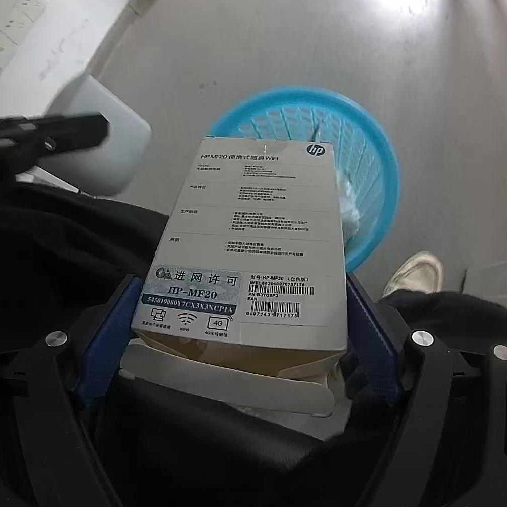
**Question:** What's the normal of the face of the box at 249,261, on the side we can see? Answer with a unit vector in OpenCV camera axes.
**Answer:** [-0.06, -0.55, -0.83]

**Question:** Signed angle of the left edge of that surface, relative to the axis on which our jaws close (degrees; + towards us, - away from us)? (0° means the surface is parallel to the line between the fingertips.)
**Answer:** -5

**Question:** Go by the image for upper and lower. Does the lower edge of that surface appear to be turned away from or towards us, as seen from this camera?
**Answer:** Towards.

